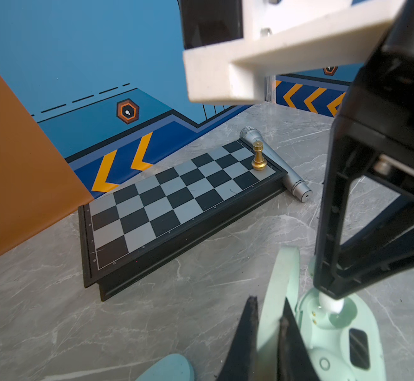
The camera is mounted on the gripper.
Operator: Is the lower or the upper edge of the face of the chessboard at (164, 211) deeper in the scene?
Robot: Upper.
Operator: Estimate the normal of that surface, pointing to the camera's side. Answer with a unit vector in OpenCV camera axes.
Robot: [-0.23, -0.74, -0.64]
